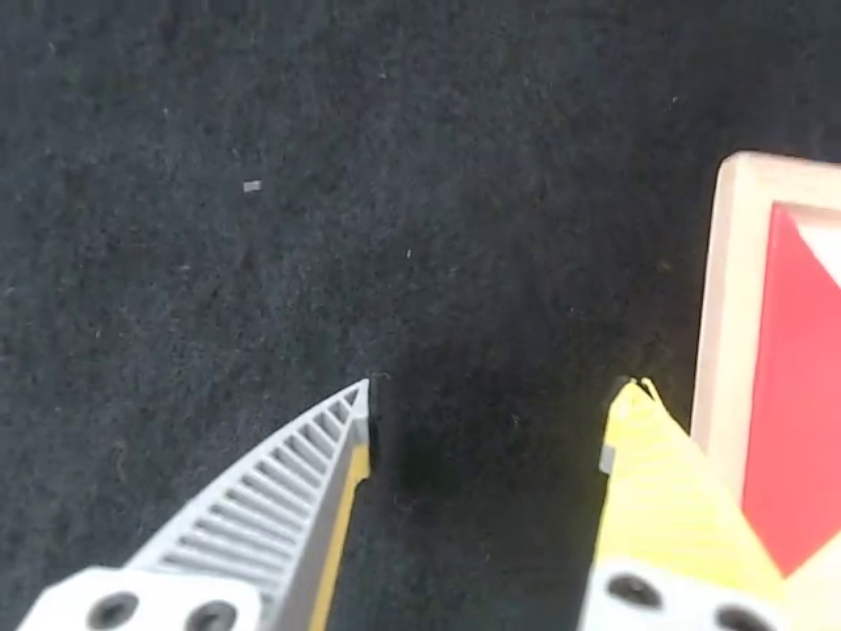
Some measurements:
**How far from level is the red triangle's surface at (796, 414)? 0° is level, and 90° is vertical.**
2°.

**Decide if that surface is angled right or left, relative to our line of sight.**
Right.

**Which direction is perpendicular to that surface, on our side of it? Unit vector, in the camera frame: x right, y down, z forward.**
x=0.08, y=-0.06, z=-1.00

